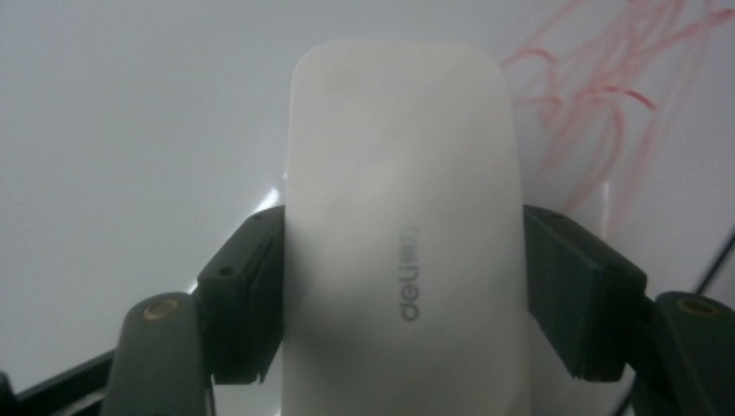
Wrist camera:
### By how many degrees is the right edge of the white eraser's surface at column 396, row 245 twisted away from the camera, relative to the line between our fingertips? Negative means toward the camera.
2

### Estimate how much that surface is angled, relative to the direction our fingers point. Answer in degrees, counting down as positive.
-30

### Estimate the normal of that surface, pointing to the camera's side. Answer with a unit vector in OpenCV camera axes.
(0.03, -0.21, -0.98)

